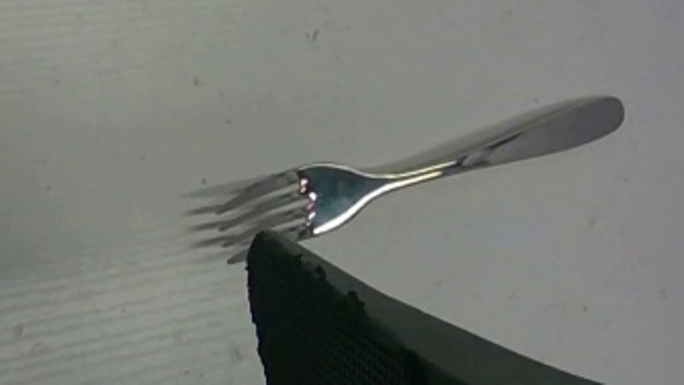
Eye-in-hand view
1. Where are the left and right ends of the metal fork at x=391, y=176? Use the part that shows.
x=195, y=230 and x=625, y=110
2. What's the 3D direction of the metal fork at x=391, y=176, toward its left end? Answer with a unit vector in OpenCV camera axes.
[-0.82, 0.25, -0.51]
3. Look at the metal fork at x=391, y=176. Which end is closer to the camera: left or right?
Left
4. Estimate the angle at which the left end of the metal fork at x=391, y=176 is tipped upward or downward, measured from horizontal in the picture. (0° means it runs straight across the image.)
16 deg down
